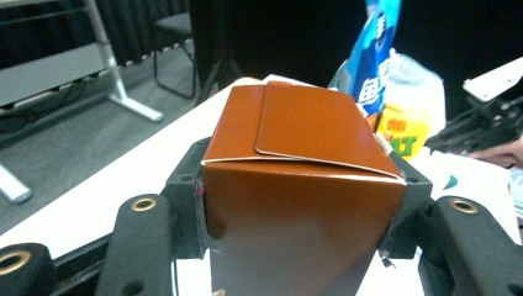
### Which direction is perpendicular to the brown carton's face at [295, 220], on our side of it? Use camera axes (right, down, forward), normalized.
[-0.04, 0.45, -0.89]

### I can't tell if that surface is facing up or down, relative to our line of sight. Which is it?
down

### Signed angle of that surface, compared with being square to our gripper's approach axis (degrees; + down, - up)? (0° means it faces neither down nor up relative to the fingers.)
9

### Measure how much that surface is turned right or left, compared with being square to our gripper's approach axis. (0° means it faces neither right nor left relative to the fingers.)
left by 3°

